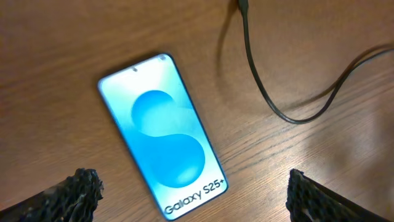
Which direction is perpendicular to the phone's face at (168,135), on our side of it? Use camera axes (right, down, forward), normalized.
[0.23, 0.06, -0.97]

